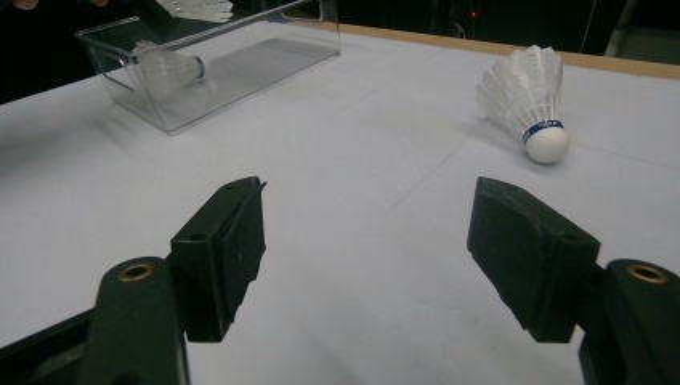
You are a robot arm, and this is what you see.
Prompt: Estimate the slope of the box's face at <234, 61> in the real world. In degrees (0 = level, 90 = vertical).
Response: 83 degrees

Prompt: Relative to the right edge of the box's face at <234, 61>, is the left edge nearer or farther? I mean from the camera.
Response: nearer

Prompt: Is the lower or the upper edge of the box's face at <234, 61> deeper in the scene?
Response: the lower edge

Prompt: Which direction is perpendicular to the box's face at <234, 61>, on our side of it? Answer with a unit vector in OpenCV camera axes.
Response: (0.74, 0.48, -0.48)

